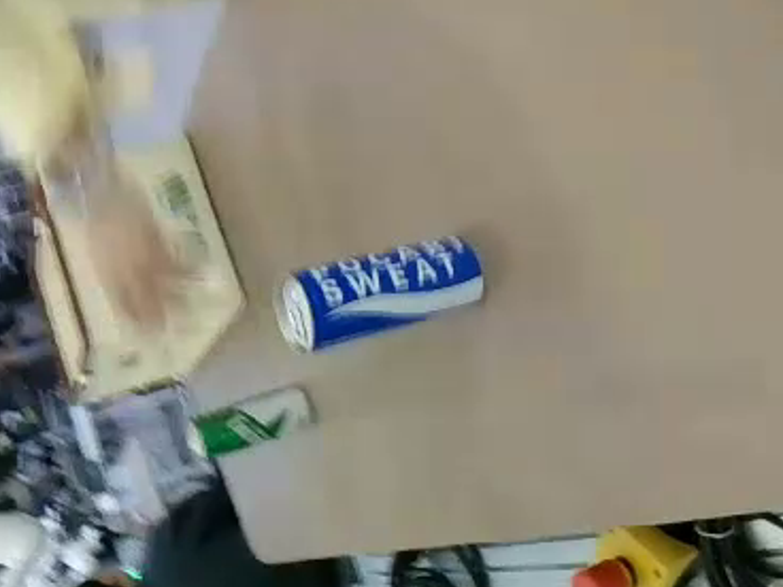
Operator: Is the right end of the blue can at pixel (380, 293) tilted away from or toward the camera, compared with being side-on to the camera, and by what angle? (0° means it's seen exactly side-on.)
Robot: Away by 29 deg
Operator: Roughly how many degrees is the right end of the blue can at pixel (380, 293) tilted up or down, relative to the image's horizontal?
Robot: Up by 16 deg
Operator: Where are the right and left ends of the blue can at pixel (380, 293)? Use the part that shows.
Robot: (480, 265) and (279, 324)
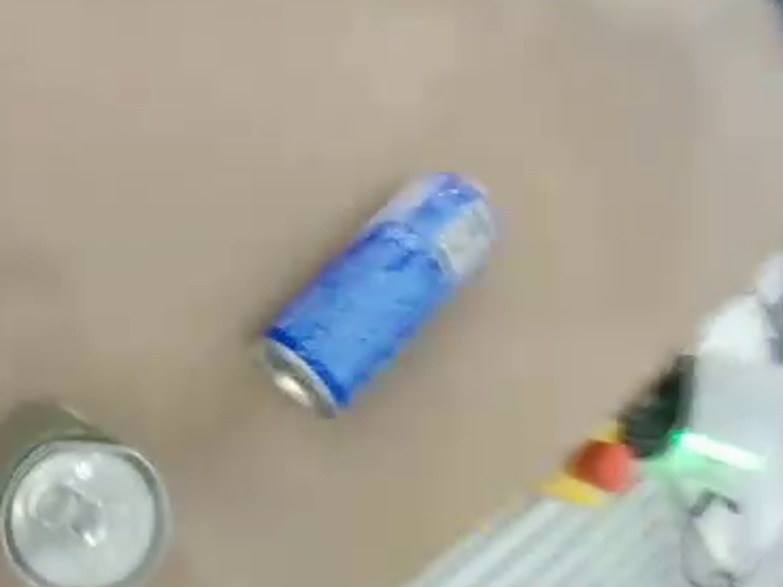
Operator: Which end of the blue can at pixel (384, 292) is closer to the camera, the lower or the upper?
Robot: Lower
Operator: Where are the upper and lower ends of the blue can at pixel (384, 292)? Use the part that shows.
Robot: (479, 187) and (287, 396)
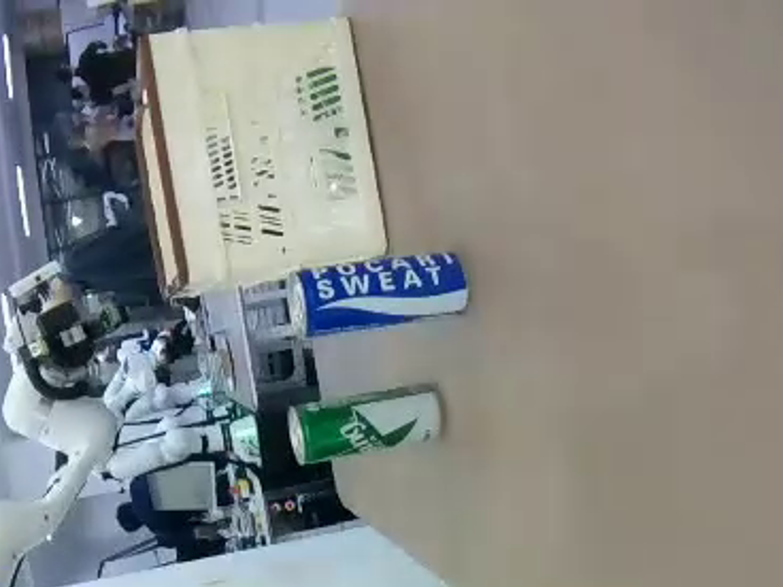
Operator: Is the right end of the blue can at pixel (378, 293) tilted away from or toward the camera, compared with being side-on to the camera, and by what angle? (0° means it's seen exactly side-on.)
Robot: Away by 18 deg
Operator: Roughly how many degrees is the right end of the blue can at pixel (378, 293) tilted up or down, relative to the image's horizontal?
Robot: Up by 10 deg
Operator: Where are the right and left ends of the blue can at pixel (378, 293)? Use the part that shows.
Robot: (466, 279) and (290, 309)
